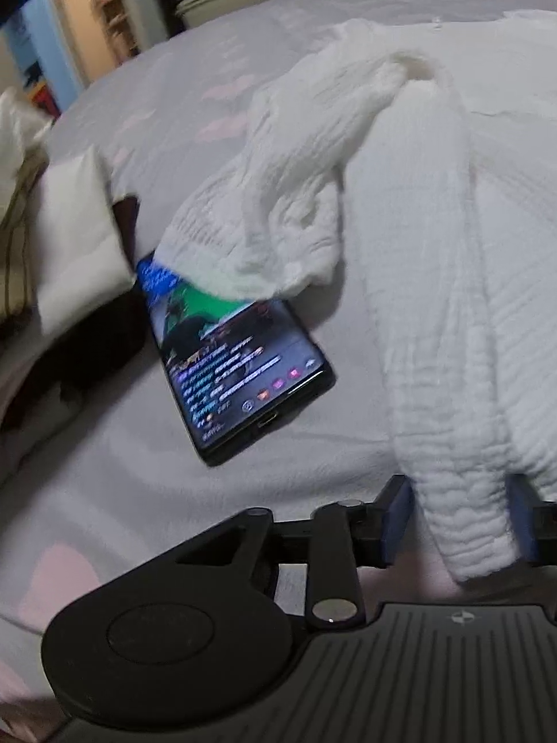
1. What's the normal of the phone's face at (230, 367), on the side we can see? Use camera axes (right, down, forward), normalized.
(-0.34, -0.48, -0.81)
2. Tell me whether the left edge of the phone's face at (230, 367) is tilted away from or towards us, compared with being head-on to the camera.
away from us
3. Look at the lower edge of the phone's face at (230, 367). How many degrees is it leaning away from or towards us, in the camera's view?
32° towards us
